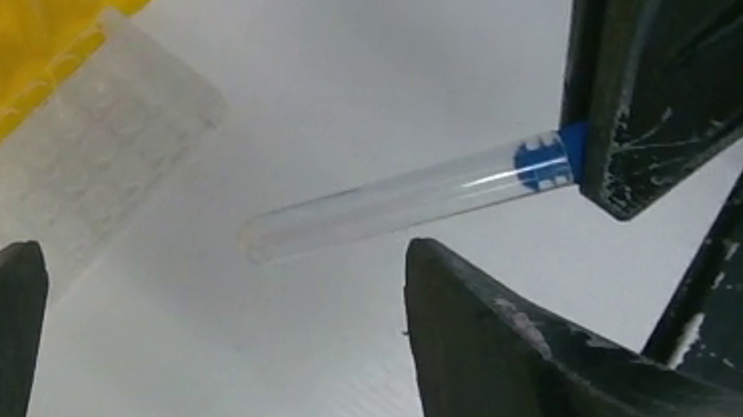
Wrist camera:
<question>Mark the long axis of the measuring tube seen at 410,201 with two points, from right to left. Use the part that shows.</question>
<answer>593,150 and 242,247</answer>
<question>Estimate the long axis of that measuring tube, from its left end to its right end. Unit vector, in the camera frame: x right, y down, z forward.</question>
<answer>(0.96, -0.27, -0.02)</answer>
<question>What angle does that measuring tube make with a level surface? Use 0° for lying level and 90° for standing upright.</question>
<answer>18 degrees</answer>
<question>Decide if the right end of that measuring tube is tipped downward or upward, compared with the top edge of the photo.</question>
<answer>up</answer>
